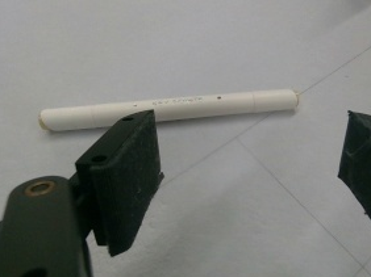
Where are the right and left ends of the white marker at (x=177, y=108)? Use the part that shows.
(x=298, y=99) and (x=38, y=119)

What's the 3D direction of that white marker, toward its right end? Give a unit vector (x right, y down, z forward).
[1.00, -0.10, -0.03]

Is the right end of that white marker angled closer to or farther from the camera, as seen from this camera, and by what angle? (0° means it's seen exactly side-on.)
3° closer to the camera

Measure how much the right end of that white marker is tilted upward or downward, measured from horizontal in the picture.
4° upward

